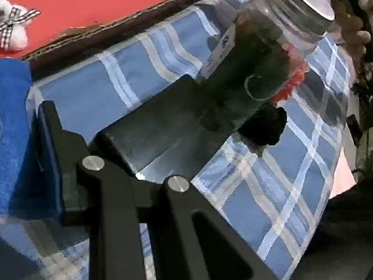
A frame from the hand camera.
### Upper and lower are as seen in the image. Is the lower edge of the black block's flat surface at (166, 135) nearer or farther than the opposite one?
nearer

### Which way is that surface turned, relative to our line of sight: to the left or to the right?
to the right

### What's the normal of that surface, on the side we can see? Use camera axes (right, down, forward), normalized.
[0.55, -0.42, -0.72]

